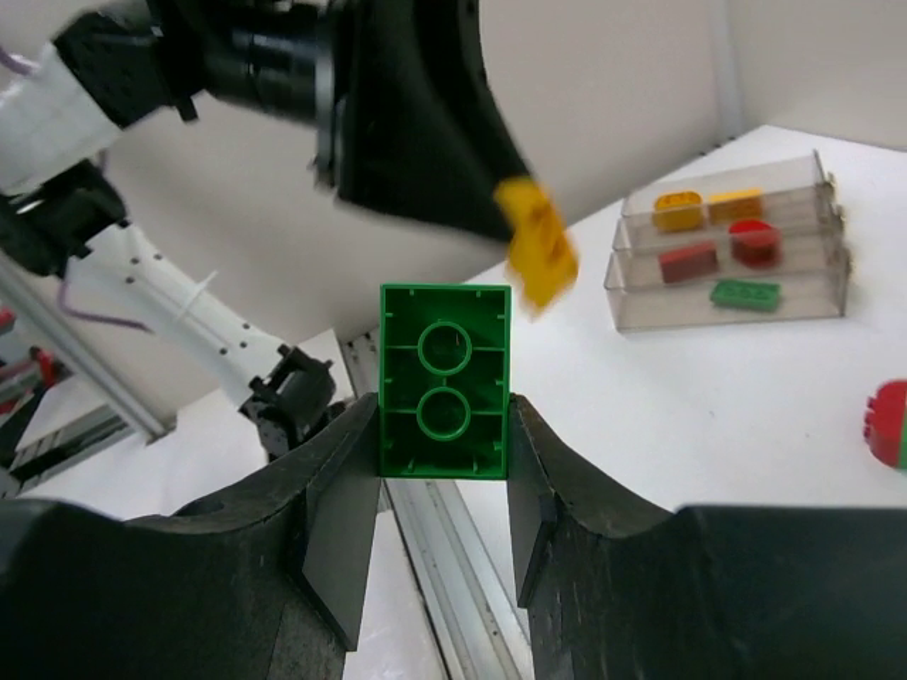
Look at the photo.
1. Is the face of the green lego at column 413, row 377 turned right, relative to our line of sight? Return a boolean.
False
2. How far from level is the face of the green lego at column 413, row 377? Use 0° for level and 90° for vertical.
49 deg
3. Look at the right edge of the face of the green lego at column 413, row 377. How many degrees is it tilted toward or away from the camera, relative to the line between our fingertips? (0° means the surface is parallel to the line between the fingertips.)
4 deg toward the camera
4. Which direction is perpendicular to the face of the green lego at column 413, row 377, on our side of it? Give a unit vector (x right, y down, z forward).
x=-0.10, y=-0.09, z=-0.99
